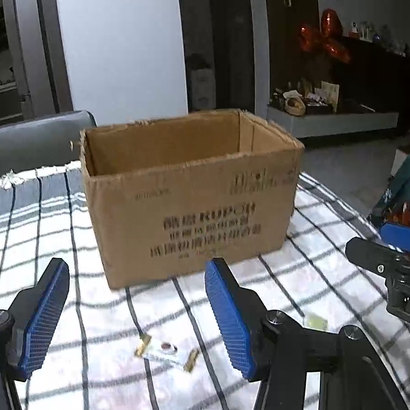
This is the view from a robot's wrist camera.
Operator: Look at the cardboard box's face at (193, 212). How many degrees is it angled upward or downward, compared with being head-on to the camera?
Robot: 37 degrees down
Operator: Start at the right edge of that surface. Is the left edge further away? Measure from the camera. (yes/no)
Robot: No
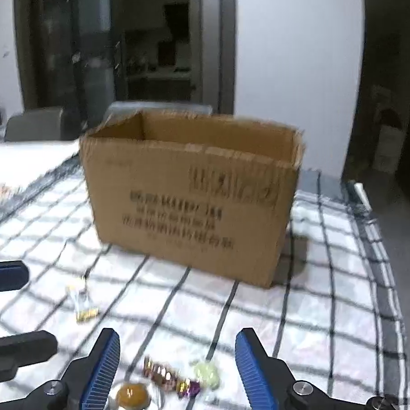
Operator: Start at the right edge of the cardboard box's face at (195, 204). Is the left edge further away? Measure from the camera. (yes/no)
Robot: Yes
